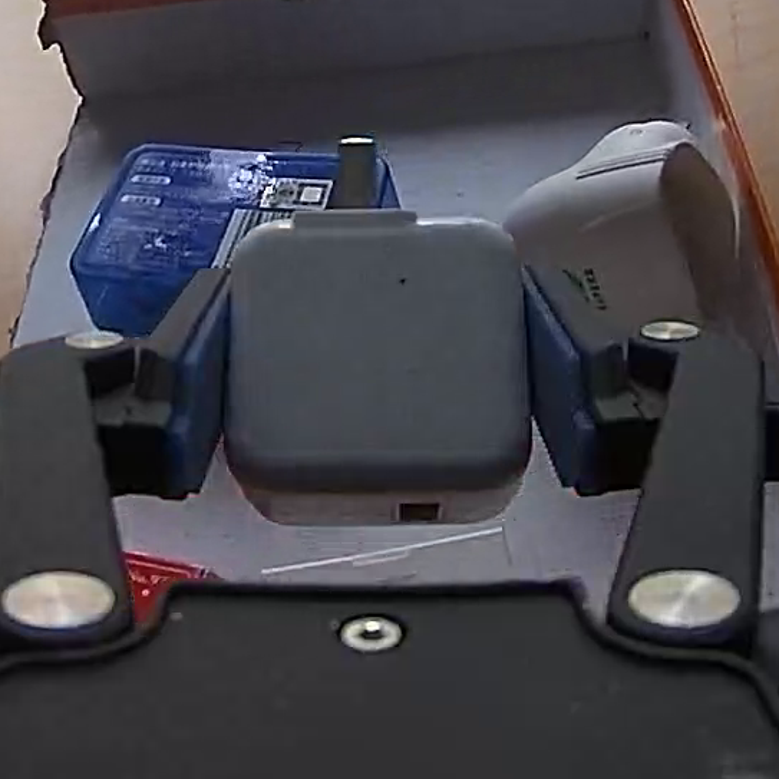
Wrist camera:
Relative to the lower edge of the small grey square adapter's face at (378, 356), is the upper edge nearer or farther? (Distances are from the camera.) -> Farther.
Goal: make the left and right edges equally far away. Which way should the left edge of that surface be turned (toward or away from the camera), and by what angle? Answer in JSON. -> {"turn": "toward", "degrees": 5}
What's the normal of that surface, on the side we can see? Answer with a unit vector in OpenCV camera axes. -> x=-0.07, y=-0.34, z=-0.94
